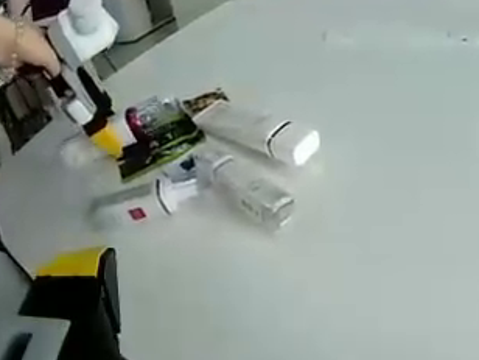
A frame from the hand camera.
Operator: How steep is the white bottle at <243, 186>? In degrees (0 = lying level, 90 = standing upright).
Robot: 2 degrees
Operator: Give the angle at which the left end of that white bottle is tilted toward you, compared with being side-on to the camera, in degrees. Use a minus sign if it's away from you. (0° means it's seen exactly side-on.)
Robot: -46
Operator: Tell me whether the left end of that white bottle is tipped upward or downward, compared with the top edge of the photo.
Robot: upward
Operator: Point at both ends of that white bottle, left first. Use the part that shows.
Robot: <197, 153> and <289, 218>
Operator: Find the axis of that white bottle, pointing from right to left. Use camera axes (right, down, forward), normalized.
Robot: x=-0.58, y=-0.40, z=0.71
